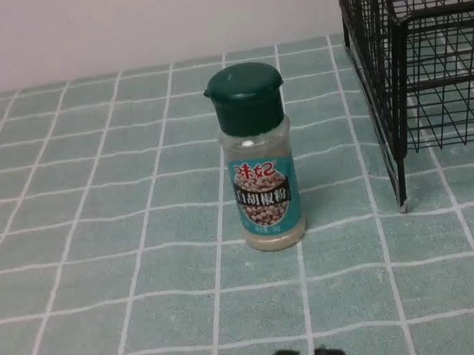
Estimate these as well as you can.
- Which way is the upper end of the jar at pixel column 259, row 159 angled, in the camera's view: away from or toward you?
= Toward me
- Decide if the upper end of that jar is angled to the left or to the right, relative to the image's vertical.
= To the left
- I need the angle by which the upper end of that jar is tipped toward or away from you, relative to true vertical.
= 0°
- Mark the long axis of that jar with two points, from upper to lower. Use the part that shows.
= column 241, row 63 and column 277, row 250
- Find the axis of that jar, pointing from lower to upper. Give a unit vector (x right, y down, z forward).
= x=-0.18, y=-0.81, z=-0.57
